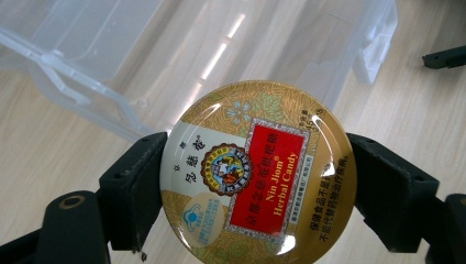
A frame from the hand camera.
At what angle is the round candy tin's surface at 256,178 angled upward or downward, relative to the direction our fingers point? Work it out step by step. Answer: Normal (right, down, forward): (-0.02, -0.03, -1.00)
Fingers: (0.00, -0.30, 0.95)
Result: 19° up
